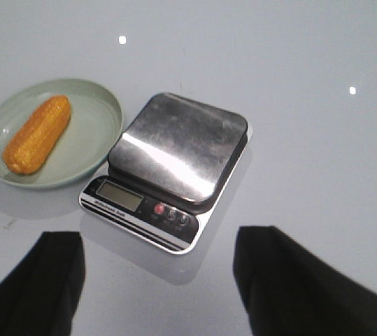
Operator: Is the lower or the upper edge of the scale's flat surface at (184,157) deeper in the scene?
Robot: Upper.
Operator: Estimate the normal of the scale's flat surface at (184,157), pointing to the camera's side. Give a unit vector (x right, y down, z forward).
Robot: (-0.01, -0.60, -0.80)
